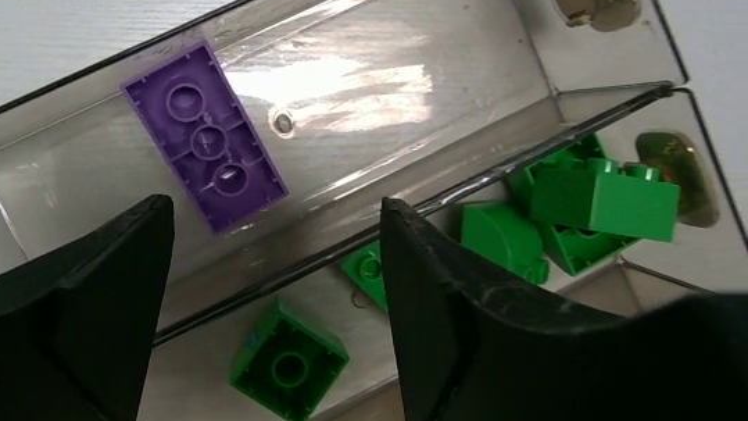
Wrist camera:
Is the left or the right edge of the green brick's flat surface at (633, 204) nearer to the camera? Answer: the left edge
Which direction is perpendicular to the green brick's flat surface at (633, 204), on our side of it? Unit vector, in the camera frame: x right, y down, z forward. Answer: [0.29, 0.08, -0.95]
